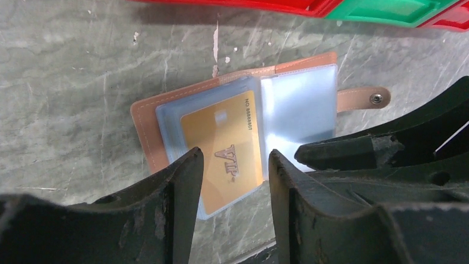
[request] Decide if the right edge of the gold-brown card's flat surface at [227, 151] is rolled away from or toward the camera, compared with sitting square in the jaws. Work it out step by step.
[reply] Normal (right, down, forward): [0.53, 0.37, -0.76]
Line between the fingertips: [1.00, 0.01, -0.04]
Result: Away.
